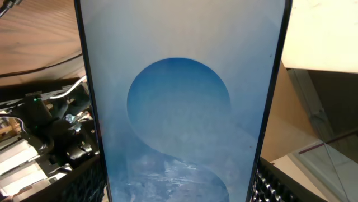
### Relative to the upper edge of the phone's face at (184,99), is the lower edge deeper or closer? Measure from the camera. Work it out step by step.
Normal (right, down, forward): x=-0.05, y=0.34, z=-0.94
Result: Deeper.

